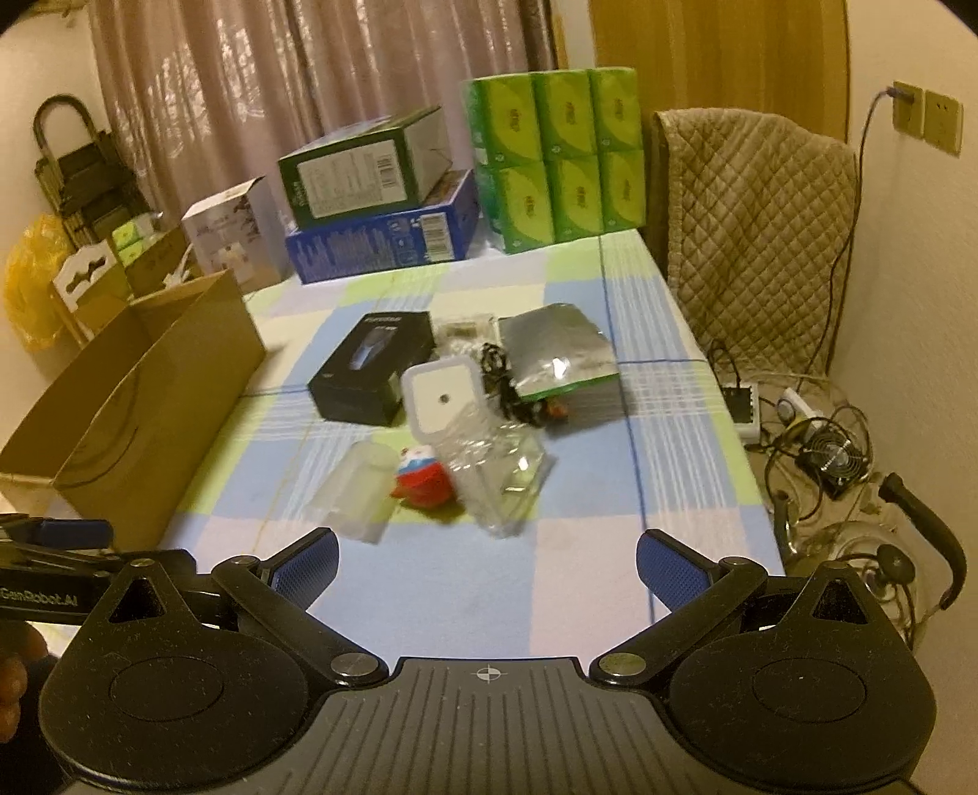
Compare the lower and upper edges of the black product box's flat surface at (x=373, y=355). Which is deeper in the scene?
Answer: upper
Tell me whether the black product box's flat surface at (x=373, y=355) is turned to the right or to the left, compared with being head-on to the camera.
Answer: left
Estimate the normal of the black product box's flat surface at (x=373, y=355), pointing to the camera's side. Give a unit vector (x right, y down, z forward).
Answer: [-0.14, -0.74, -0.66]
